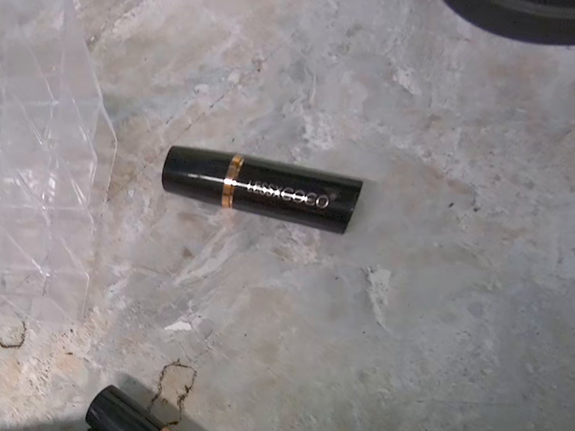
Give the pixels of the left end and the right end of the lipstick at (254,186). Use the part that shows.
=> (164,164) and (354,210)
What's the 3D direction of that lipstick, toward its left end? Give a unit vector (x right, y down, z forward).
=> (-0.95, -0.29, 0.09)
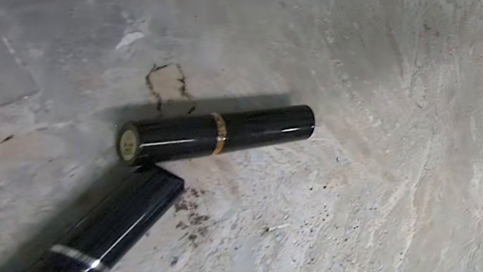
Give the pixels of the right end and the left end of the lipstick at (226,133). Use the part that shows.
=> (314,121) and (117,148)
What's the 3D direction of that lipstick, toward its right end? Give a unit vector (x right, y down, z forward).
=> (0.89, -0.08, 0.46)
